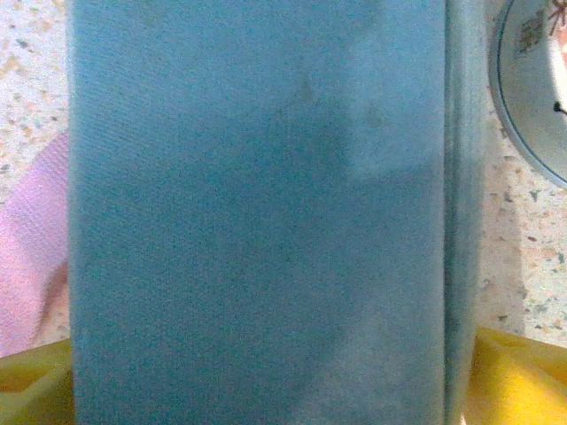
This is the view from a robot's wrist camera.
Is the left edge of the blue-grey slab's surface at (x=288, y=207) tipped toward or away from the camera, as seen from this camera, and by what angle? 4° toward
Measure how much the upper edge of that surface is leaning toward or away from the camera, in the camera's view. 1° toward
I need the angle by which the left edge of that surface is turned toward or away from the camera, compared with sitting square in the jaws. 4° toward
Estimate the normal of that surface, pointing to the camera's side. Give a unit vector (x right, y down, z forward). [0.05, 0.03, -1.00]
